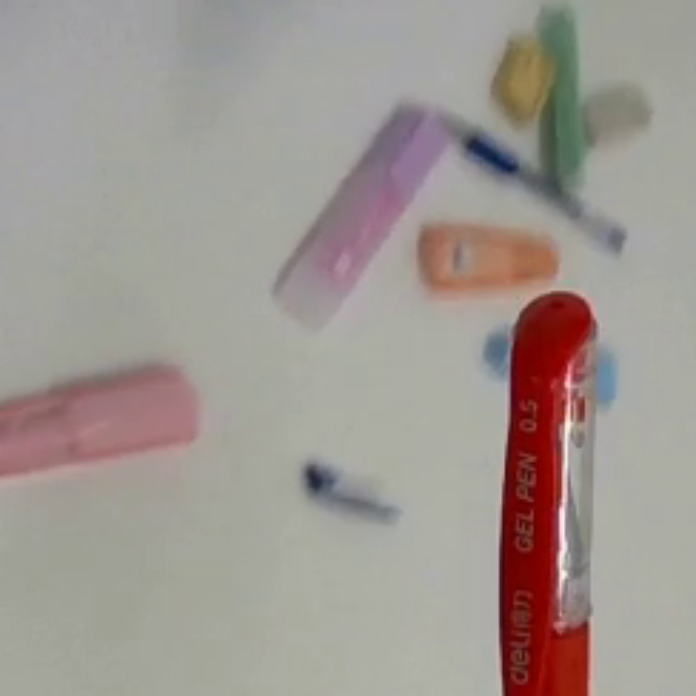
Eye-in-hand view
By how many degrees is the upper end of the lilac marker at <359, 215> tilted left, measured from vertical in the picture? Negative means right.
-35
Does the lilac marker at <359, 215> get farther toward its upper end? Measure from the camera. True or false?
true
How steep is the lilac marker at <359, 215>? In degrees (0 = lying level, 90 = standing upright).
2°
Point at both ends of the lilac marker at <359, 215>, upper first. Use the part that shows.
<431, 112> and <291, 315>
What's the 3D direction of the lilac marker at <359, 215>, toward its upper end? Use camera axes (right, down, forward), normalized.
[0.49, -0.72, 0.49]
